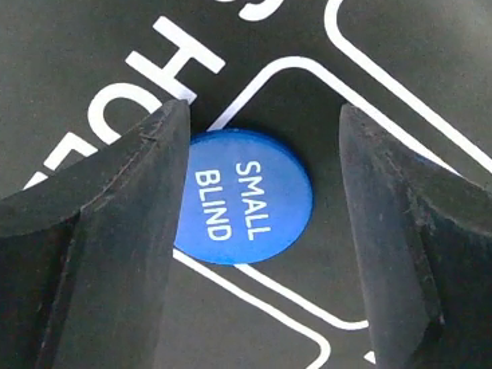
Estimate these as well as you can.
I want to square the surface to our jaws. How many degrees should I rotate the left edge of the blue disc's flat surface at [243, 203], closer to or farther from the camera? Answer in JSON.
{"turn": "farther", "degrees": 2}
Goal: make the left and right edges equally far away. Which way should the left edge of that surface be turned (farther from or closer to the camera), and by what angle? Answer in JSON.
{"turn": "closer", "degrees": 1}
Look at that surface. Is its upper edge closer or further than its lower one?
Closer.
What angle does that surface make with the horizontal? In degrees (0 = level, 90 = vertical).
5 degrees.
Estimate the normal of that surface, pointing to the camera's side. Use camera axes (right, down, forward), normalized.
x=-0.01, y=0.53, z=-0.85
